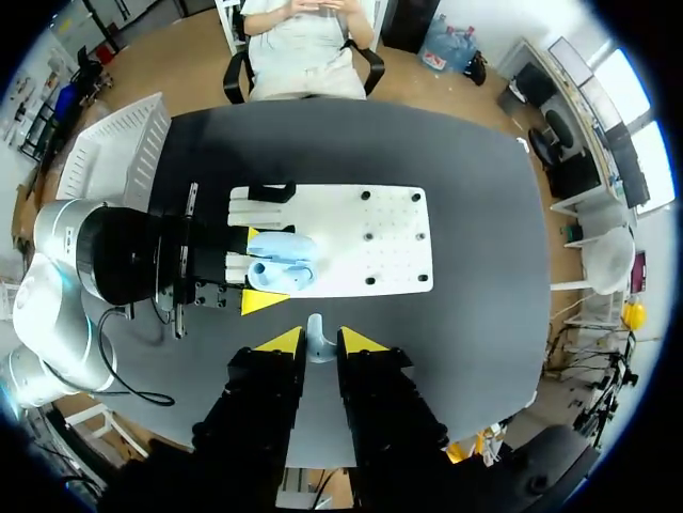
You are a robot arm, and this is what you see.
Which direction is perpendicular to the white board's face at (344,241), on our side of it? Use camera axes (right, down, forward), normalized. [0.12, -0.10, -0.99]
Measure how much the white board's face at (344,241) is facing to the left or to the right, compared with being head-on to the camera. Right by 8 degrees.
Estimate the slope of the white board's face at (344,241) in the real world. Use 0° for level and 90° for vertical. 0 degrees.
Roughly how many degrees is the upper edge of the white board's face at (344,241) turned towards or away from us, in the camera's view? Away by 10 degrees.
